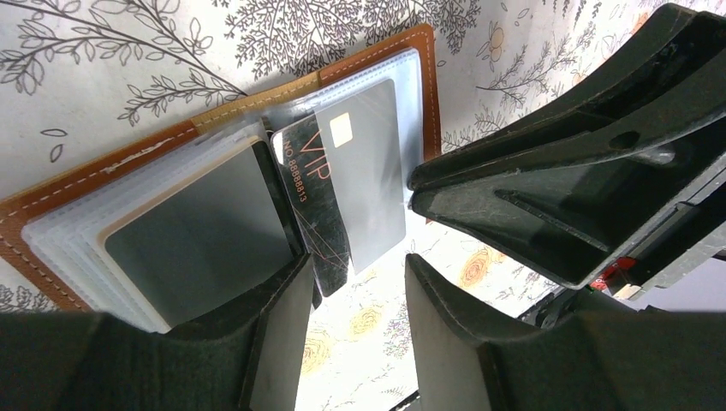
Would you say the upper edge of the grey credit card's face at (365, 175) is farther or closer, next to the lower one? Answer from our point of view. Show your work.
Normal (right, down, forward): (0.65, 0.38, -0.66)
Result: Closer.

